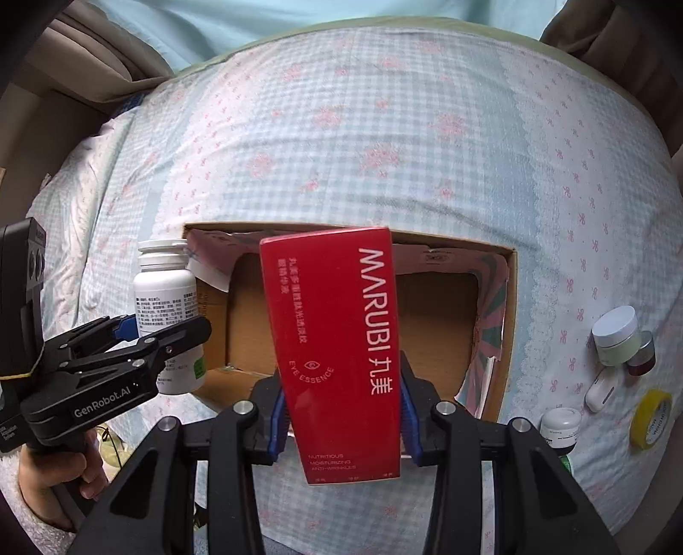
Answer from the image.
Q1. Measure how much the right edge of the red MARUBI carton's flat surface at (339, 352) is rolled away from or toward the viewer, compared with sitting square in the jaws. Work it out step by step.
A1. Normal (right, down, forward): x=-0.01, y=0.08, z=-1.00
Line between the fingertips: x=1.00, y=0.00, z=0.00
Result: 0°.

